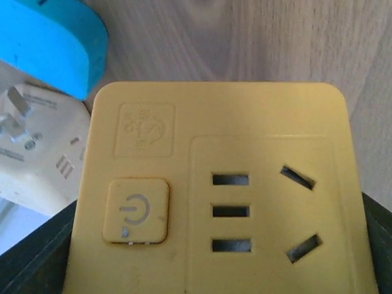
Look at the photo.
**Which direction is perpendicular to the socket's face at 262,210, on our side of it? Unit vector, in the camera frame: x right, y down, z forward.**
x=-0.03, y=-0.26, z=-0.96

